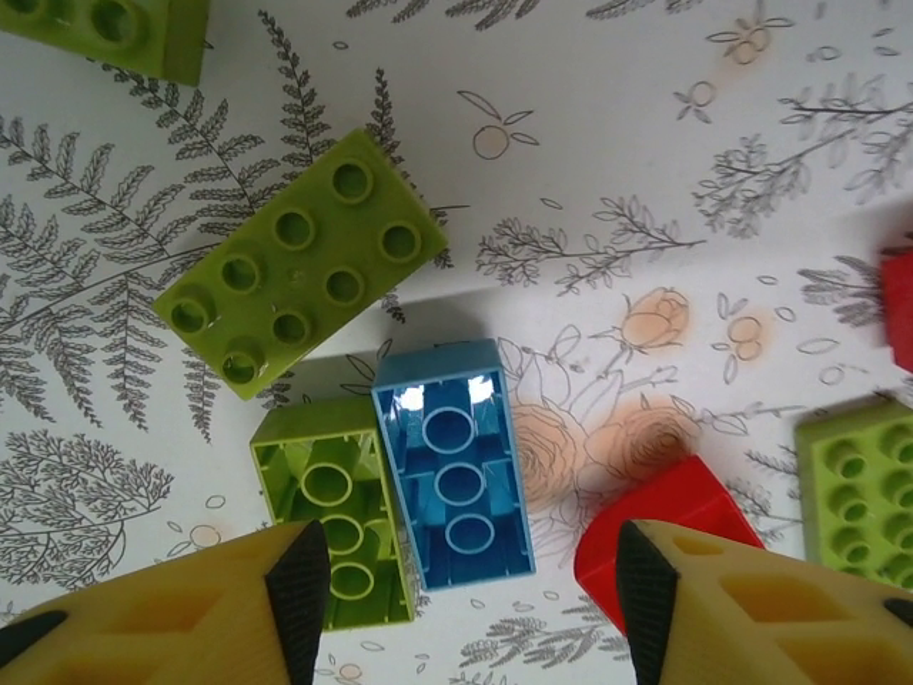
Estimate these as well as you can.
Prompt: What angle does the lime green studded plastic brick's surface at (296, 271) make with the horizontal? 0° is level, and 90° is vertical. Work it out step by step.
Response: Normal (right, down, forward): [0.01, 0.34, -0.94]
Up: [0.03, 0.34, -0.94]
Result: 1 degree

